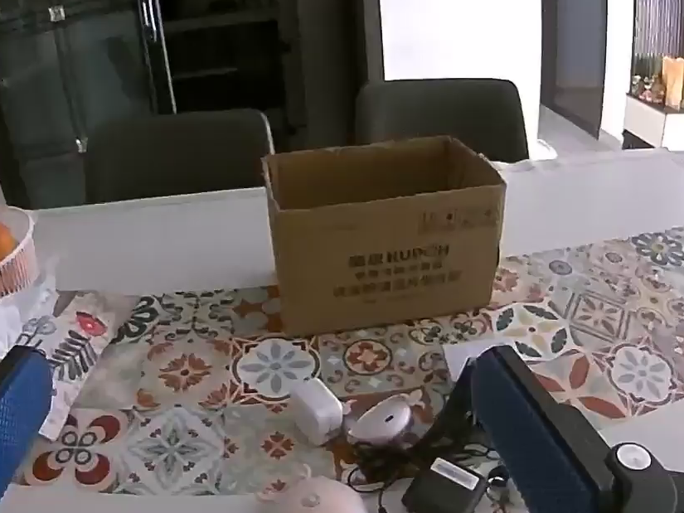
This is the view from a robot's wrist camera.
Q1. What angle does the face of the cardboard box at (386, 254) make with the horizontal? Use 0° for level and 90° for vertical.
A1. 89 degrees

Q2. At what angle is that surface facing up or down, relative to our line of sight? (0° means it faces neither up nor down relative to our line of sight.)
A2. down by 34 degrees

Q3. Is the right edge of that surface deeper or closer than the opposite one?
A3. deeper

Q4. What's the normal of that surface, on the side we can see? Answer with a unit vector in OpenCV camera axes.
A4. (0.16, 0.55, -0.82)

